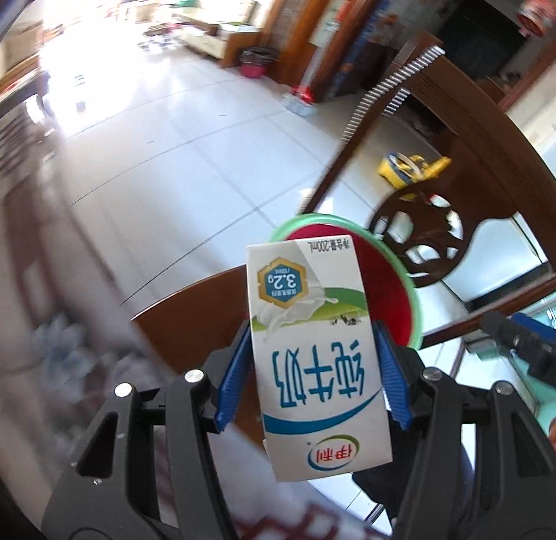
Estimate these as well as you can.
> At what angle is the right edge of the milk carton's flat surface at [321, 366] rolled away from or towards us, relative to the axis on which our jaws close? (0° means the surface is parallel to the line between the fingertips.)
5° away from us.
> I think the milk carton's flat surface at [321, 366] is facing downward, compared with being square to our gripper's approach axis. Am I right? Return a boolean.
False
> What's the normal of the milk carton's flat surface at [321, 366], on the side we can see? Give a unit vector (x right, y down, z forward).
[-0.02, -0.39, -0.92]
